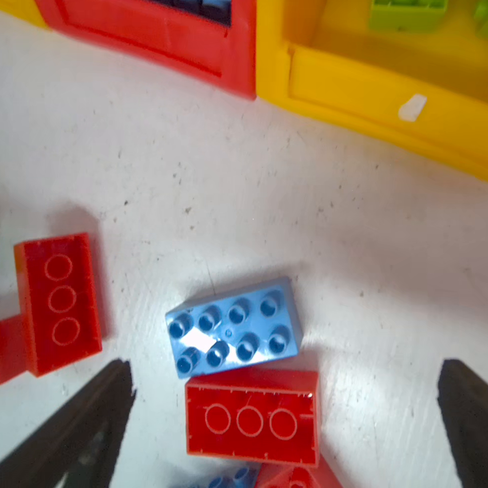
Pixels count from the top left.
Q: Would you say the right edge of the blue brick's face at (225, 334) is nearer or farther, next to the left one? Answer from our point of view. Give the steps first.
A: Normal (right, down, forward): x=-0.32, y=0.14, z=-0.94
Result: Nearer.
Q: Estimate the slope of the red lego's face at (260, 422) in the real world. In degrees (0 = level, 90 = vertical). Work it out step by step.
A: Normal (right, down, forward): x=-0.35, y=0.05, z=-0.94
Up: x=-0.31, y=0.12, z=-0.94
Result: 5°.
